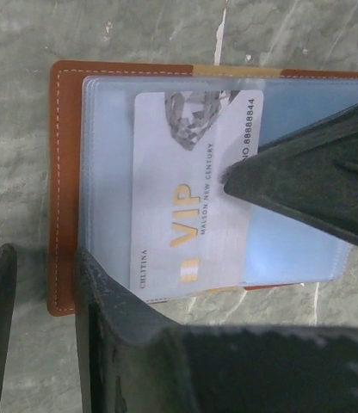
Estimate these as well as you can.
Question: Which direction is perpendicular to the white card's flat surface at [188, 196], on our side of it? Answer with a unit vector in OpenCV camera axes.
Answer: (0.49, 0.29, -0.82)

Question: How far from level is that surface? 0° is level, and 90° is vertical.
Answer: 2°.

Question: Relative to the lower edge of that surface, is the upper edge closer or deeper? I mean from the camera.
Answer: Closer.

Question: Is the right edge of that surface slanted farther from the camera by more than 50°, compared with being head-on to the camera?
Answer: Nope.

